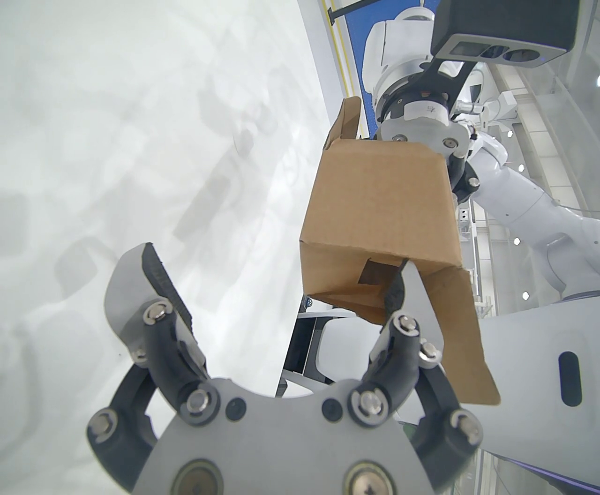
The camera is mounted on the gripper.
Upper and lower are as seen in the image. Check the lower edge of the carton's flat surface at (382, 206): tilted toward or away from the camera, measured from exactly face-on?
Toward
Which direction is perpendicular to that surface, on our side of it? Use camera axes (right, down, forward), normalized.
x=-0.10, y=-0.53, z=-0.84
